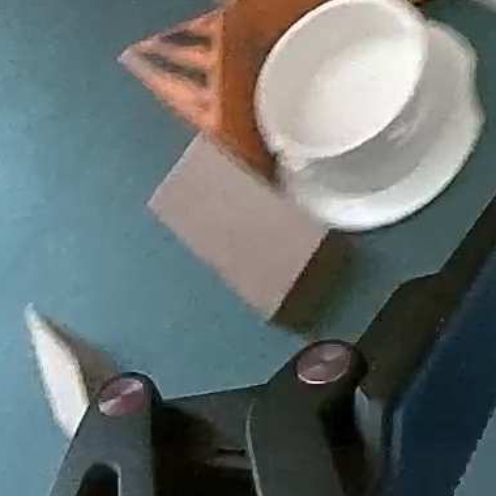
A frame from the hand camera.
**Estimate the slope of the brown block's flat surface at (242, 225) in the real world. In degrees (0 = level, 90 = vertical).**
2 degrees.

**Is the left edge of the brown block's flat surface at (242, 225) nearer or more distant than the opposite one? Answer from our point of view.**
More distant.

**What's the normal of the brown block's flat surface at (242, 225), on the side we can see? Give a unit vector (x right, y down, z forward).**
[-0.56, -0.36, -0.75]

